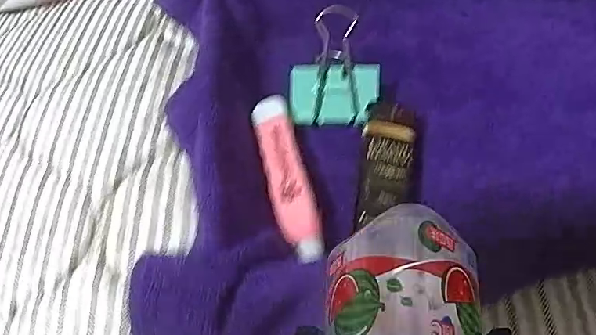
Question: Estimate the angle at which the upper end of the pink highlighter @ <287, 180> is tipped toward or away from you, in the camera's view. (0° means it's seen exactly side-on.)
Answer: 36 deg away from me

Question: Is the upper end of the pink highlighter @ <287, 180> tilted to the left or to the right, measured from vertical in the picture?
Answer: to the left

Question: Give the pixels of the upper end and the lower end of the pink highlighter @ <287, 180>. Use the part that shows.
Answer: <264, 97> and <312, 263>

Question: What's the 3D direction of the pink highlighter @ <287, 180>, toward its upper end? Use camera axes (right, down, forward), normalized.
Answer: [-0.24, -0.77, 0.59]

